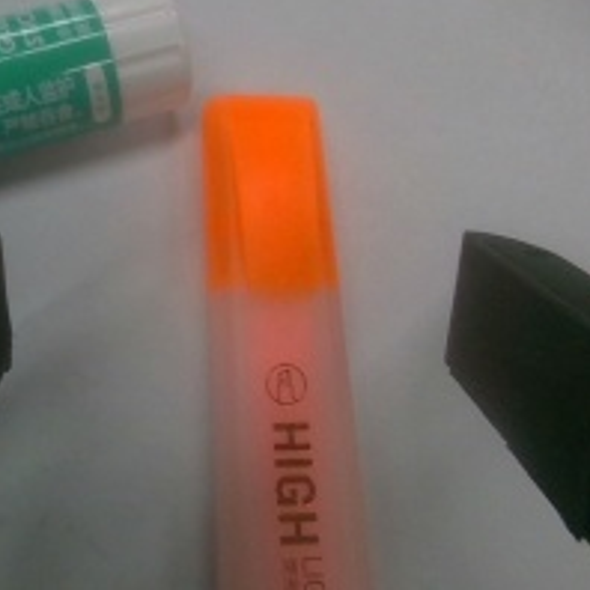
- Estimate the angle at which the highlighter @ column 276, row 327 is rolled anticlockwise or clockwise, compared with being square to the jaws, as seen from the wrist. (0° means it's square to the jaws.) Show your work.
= Ends: upper column 261, row 92; lower column 292, row 589
Axis, lower to upper (right, down, forward): x=-0.06, y=-0.98, z=0.17
Fingers: x=-0.18, y=-0.39, z=0.90
Result: anticlockwise by 1 deg
